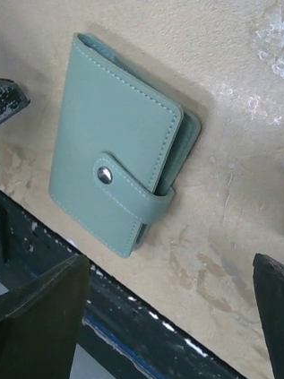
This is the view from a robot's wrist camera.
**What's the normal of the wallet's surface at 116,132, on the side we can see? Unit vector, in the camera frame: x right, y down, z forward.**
(-0.63, 0.35, -0.69)

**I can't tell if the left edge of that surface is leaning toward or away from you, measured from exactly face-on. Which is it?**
Away

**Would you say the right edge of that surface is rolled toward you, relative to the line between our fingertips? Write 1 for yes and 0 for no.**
1

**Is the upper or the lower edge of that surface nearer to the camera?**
Upper

